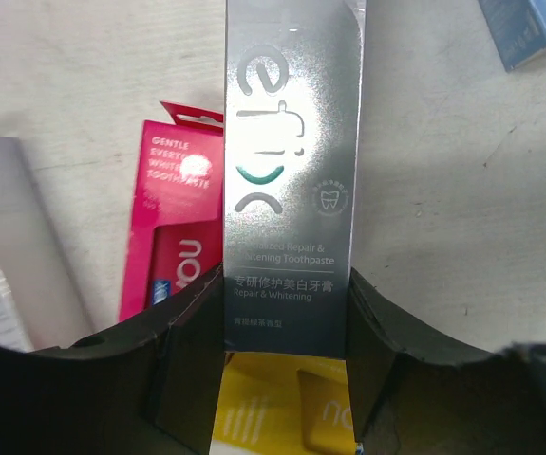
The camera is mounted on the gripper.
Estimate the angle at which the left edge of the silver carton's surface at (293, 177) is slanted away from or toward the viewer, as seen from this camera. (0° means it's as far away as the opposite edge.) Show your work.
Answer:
Normal (right, down, forward): [-0.17, 0.10, -0.98]
Result: 7 degrees away
